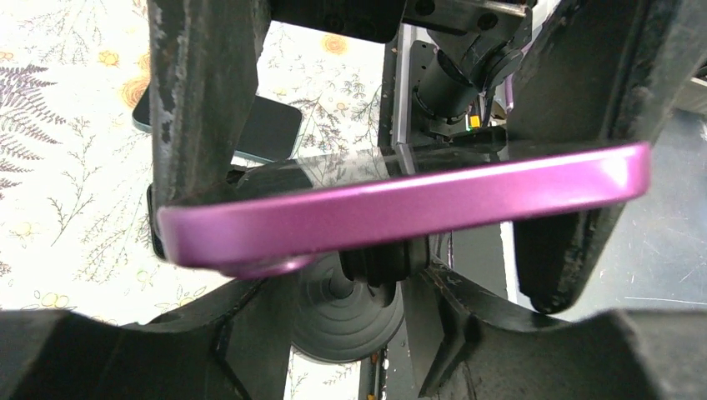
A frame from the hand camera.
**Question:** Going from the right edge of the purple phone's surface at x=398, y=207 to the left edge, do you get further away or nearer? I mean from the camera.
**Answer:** nearer

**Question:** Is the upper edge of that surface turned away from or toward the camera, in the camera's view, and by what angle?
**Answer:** toward by 12 degrees

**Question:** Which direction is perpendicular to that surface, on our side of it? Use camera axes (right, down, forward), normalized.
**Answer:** x=0.12, y=0.18, z=-0.98

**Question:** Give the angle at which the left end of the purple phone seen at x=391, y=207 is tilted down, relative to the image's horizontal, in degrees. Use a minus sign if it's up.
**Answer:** 10

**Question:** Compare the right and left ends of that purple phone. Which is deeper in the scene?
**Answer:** right

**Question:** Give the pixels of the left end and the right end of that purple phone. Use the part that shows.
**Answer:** x=161, y=247 and x=651, y=161

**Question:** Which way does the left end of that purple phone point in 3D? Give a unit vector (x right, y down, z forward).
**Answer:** x=-0.98, y=0.17, z=-0.09

